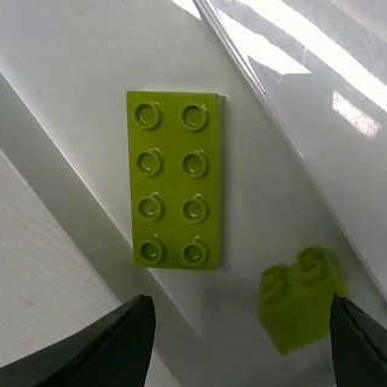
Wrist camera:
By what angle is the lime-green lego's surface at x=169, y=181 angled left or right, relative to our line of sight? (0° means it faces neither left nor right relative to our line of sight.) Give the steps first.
Normal (right, down, forward): (-0.19, 0.17, -0.97)
Result: 14 degrees left
